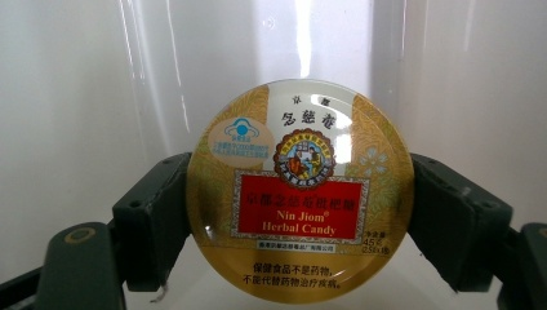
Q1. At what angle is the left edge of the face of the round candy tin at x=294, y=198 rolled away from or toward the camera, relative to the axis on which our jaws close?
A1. Toward by 2 degrees

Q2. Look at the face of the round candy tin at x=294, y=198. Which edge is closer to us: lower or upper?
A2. Upper

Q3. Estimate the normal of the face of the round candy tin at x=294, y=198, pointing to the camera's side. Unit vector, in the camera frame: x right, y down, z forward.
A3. [0.03, 0.16, -0.99]

